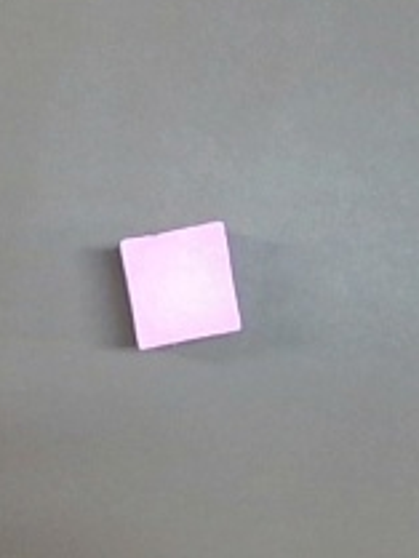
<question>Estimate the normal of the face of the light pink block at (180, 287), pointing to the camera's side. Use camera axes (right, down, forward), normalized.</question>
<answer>(0.03, -0.01, -1.00)</answer>
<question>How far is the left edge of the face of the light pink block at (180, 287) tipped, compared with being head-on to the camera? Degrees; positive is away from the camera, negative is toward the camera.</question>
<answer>0</answer>
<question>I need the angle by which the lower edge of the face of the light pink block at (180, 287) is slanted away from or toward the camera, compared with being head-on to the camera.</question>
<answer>0°</answer>
